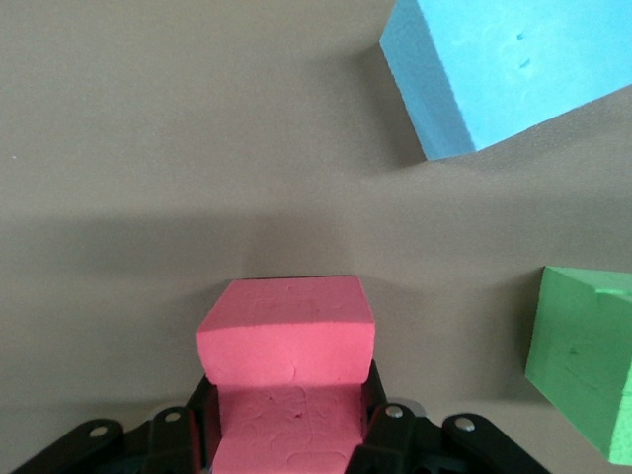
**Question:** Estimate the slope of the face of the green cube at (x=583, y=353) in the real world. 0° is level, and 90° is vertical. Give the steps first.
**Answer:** Normal (right, down, forward): (-0.99, -0.10, 0.03)
Up: (-0.03, 0.15, -0.99)
Result: 89°

